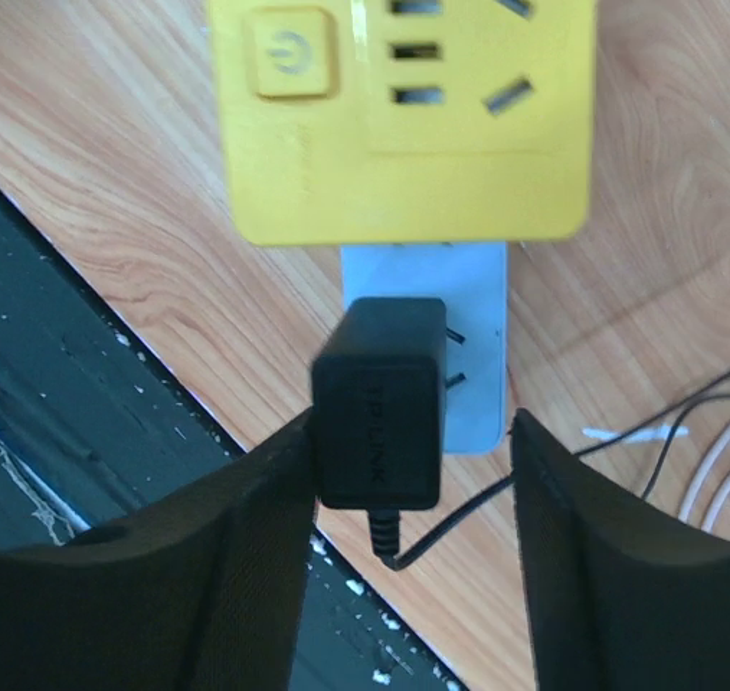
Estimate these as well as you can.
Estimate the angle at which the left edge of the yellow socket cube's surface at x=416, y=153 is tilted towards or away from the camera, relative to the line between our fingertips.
0°.
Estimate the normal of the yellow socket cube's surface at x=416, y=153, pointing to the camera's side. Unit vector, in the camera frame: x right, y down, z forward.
[-0.12, 0.32, -0.94]
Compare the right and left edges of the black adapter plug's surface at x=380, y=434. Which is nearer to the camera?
The right edge.
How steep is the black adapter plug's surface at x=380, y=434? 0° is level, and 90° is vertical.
1°.
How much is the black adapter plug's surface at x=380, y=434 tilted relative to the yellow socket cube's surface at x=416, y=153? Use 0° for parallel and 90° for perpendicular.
3°.
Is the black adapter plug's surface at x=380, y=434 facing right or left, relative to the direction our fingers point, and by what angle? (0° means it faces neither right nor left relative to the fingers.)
Left by 4°.
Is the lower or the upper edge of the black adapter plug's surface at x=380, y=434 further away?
The lower edge.
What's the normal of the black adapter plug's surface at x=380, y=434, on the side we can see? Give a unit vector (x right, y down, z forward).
[-0.18, 0.31, -0.94]
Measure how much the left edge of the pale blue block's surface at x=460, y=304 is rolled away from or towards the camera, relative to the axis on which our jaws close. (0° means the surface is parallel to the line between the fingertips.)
Away from the camera by 3°.
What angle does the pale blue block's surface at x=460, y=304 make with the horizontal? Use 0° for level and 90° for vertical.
2°.
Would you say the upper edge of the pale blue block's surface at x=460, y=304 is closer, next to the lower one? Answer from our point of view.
Yes.
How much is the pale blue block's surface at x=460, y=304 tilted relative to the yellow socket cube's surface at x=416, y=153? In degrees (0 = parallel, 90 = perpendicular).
2°.
